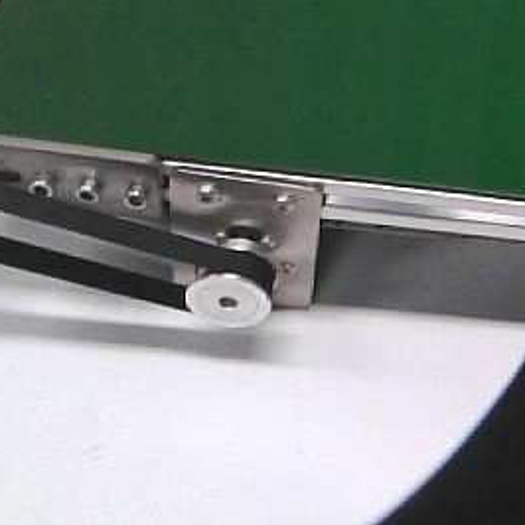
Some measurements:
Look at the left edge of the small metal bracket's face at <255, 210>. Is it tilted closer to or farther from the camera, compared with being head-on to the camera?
Farther

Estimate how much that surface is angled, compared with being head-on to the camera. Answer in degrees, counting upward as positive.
-46

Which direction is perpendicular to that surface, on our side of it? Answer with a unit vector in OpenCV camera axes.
(-0.15, 0.75, -0.65)

